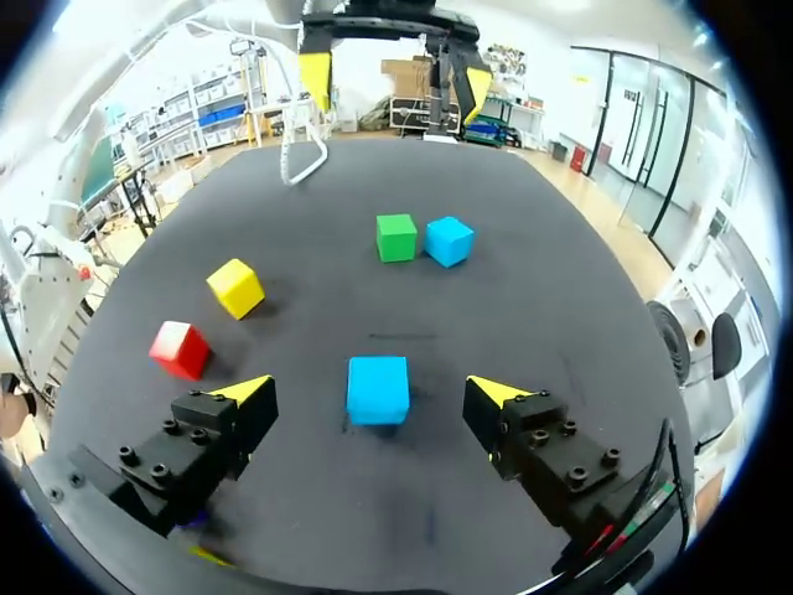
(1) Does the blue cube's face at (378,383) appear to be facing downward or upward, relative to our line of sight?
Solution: up
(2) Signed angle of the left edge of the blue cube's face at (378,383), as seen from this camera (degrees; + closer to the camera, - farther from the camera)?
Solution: 0
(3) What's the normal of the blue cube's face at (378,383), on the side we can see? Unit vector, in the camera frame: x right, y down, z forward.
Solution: [0.05, -0.64, -0.77]
